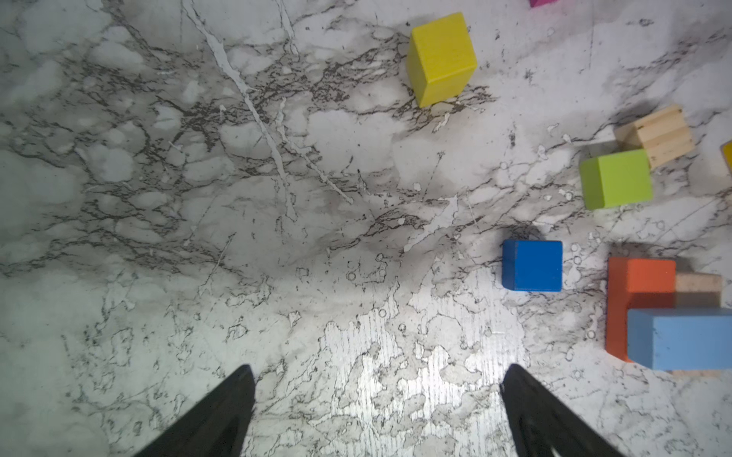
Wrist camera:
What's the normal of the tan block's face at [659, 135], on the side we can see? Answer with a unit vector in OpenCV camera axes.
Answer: (-0.05, -0.02, -1.00)
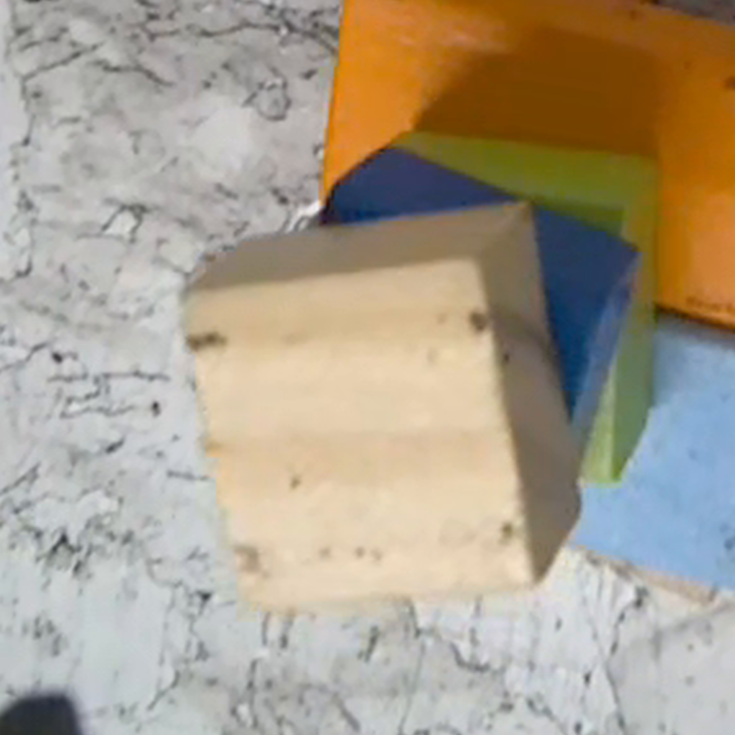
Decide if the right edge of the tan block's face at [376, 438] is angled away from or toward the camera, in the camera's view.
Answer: Toward.
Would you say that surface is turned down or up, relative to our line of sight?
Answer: Down.
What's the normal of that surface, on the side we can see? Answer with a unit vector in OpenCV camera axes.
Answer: (-0.38, 0.37, -0.85)
